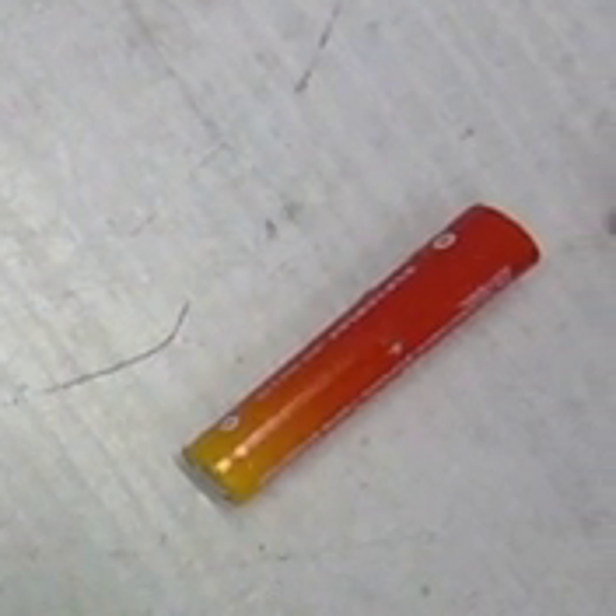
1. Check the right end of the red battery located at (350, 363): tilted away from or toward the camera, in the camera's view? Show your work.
Ends: right (515, 223); left (206, 485)
Axis, left to right (right, down, forward): (0.70, -0.68, 0.23)
Result: Away
